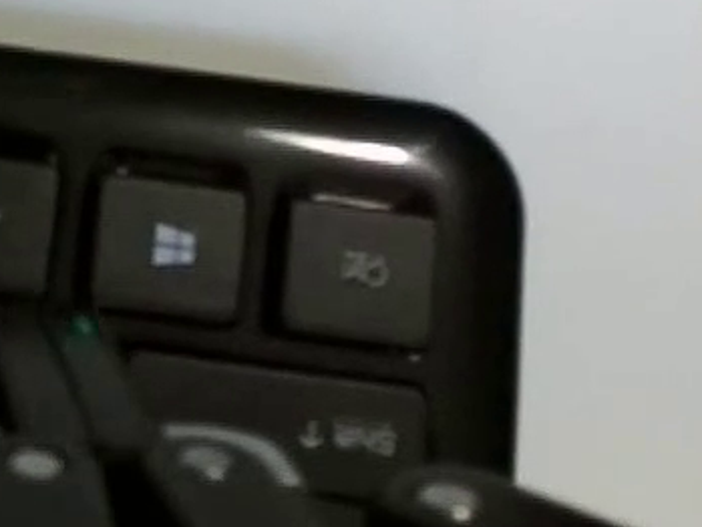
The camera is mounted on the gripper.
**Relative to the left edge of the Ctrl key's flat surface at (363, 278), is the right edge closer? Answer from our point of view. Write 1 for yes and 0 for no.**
0

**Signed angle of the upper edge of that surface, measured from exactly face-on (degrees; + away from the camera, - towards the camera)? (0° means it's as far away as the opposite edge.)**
10

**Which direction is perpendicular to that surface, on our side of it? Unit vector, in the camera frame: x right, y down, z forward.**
(0.40, -0.17, -0.90)

